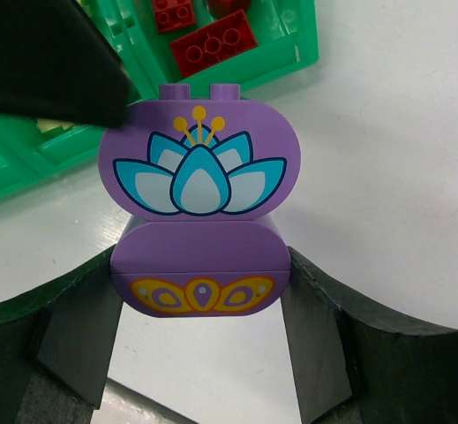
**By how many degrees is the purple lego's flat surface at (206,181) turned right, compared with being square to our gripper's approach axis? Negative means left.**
4

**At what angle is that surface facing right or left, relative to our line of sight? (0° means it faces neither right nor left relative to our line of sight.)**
1° right

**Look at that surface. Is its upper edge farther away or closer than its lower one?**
Closer

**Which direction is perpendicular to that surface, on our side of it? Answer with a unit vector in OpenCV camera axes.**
(0.08, 0.38, -0.92)

